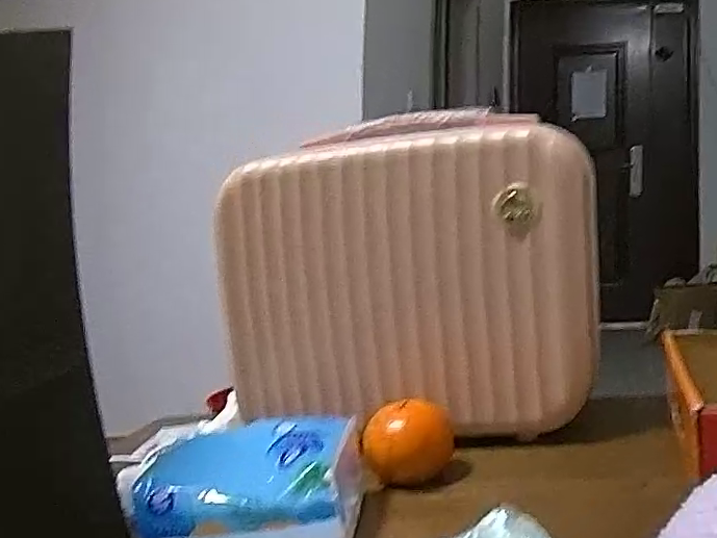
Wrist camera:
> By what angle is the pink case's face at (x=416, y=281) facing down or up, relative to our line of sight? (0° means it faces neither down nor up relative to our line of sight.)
down by 8°
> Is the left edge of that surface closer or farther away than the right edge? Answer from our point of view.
farther away
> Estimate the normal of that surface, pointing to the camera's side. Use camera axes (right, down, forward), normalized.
[-0.36, 0.11, -0.93]
